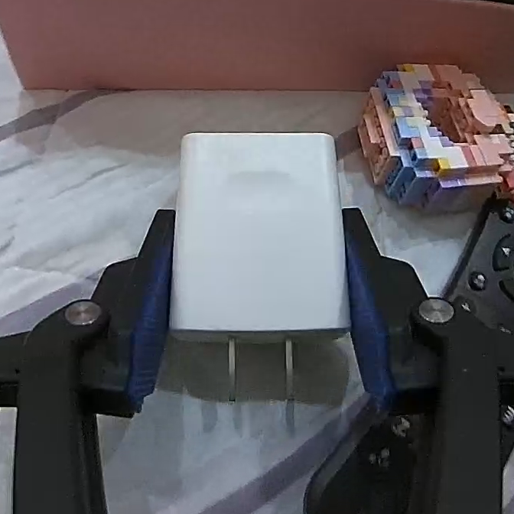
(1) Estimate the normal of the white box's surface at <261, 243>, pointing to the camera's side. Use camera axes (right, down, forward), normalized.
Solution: [0.06, -0.28, -0.96]
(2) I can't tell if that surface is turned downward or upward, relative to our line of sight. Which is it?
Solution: upward
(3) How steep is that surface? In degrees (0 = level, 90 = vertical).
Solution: 5 degrees
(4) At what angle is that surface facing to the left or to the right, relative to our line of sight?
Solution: 4 degrees to the right
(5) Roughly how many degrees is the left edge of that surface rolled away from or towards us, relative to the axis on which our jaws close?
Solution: 2 degrees towards us
